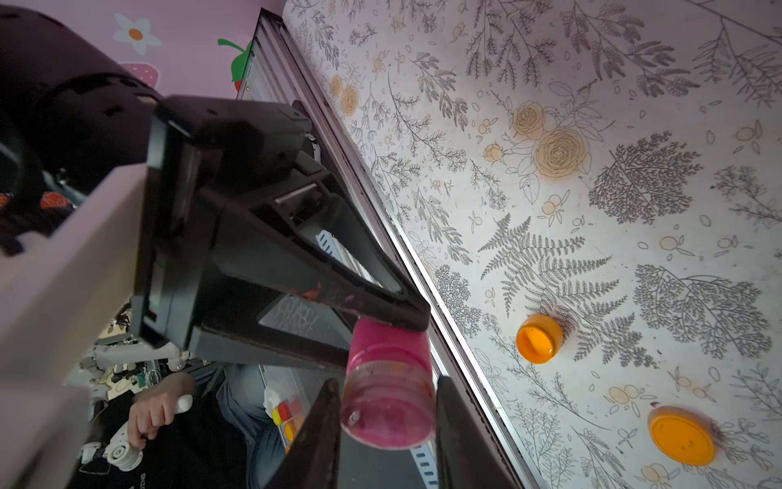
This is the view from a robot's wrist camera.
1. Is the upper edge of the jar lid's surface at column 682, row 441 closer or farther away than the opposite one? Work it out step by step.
Normal (right, down, forward): x=-0.68, y=0.10, z=-0.72
Result: Closer
